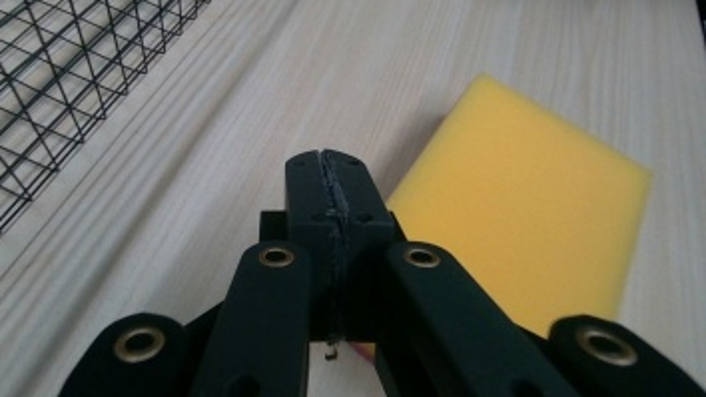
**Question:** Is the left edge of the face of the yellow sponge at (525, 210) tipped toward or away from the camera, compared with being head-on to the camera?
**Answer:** Toward

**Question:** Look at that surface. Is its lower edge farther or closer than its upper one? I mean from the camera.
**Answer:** Closer

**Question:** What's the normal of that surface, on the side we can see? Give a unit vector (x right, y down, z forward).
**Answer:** x=0.29, y=-0.45, z=-0.85

